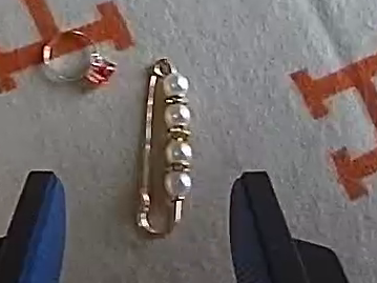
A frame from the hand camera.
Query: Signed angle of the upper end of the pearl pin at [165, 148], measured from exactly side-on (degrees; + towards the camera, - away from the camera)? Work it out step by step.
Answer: Ends: upper [167, 59]; lower [162, 237]
Axis, lower to upper (right, down, forward): [0.02, -0.98, 0.17]
Result: -9
